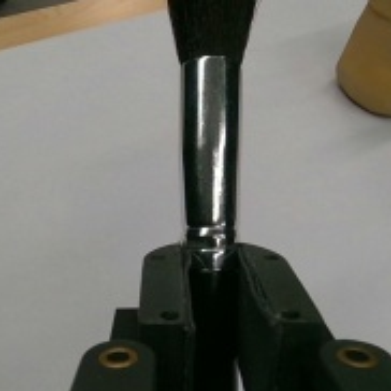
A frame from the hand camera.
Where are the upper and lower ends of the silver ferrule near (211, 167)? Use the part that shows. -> (212, 56) and (210, 269)
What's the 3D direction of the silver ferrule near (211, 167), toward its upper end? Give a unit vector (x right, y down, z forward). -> (0.01, -1.00, 0.08)
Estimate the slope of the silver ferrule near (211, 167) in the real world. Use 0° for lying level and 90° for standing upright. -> 40°.
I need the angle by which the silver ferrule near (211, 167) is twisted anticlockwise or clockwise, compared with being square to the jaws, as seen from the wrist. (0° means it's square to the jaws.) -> 0°.
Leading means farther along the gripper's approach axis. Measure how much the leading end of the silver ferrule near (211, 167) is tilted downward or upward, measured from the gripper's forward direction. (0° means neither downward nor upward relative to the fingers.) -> 75° up.
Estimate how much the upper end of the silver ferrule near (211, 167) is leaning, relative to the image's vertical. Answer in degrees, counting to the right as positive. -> 1
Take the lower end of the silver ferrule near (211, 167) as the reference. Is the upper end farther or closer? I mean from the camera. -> Farther.
